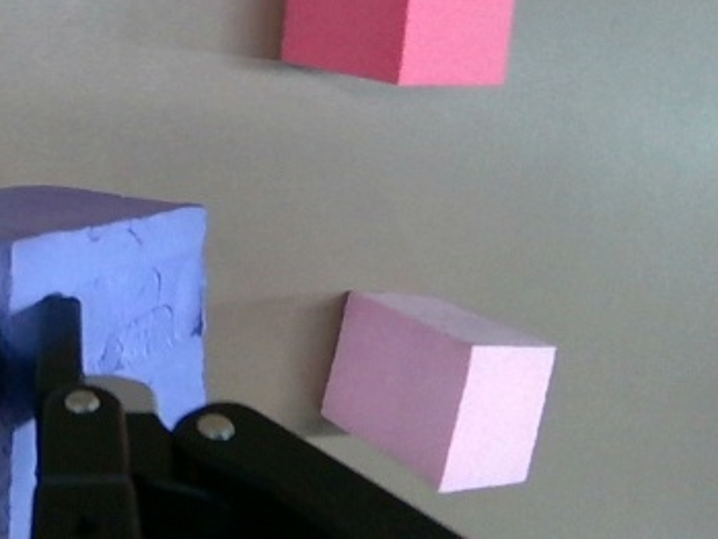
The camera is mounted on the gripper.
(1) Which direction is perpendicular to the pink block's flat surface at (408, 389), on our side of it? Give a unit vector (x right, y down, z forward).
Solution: x=-0.64, y=-0.03, z=-0.77
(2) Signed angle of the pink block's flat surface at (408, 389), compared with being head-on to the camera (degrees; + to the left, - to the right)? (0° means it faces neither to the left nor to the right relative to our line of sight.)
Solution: 37
